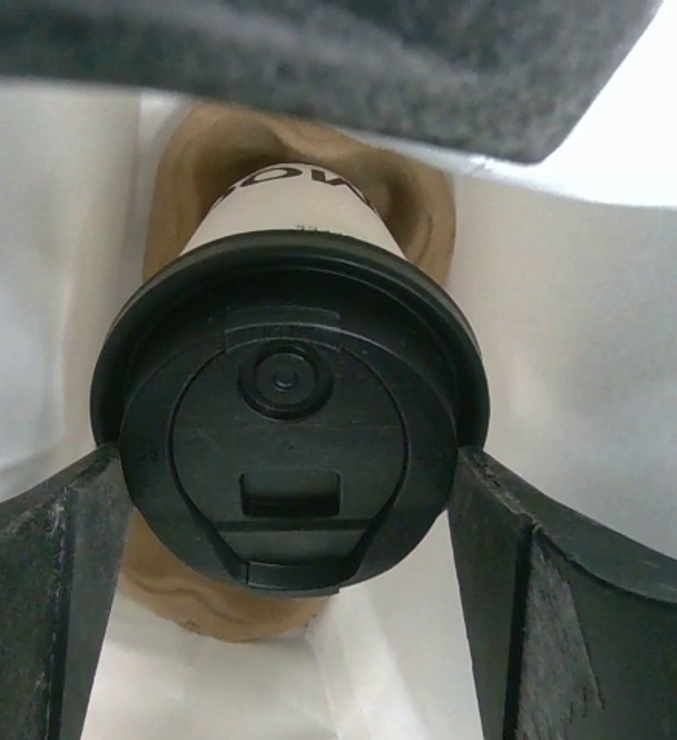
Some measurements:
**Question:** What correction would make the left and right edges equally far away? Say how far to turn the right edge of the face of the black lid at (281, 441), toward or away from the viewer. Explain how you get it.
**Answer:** Normal (right, down, forward): [0.07, 0.54, -0.84]
Result: 0°

